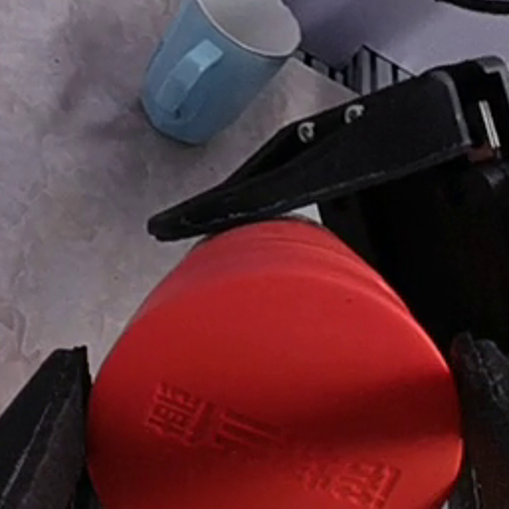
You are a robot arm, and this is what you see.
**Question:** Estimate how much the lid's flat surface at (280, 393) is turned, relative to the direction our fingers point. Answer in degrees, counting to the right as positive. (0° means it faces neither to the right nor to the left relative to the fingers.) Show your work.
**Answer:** Normal (right, down, forward): (-0.03, 0.19, -0.98)
Fingers: (0.00, -0.69, 0.72)
Result: -1

